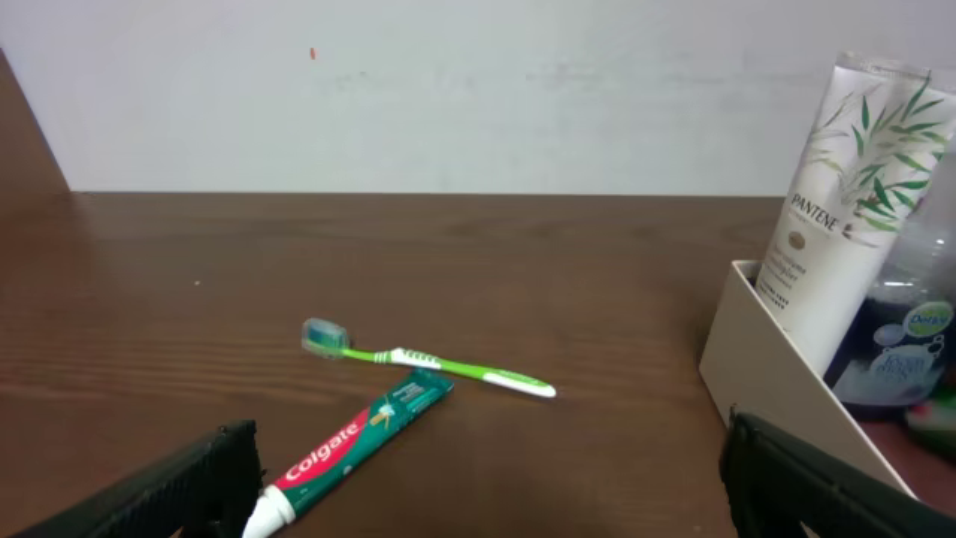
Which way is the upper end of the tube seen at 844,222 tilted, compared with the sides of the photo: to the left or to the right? to the right
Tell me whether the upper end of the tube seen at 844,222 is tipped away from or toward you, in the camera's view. toward me
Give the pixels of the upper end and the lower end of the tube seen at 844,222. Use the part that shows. 919,56 and 783,361
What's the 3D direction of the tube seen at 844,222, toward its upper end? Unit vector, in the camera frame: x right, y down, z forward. (0.07, -0.89, -0.45)
